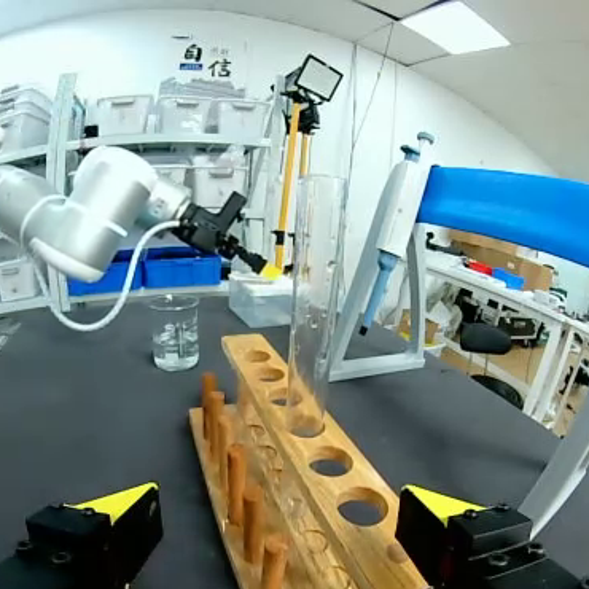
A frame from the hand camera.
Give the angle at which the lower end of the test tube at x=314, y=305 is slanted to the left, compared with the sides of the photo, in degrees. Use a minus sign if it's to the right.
4
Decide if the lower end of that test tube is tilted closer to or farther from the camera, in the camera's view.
farther
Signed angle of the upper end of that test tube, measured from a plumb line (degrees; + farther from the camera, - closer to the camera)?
1
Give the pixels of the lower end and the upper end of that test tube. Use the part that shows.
x=303, y=437 and x=323, y=175
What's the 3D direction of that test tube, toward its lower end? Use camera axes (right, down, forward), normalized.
x=-0.05, y=0.97, z=0.23
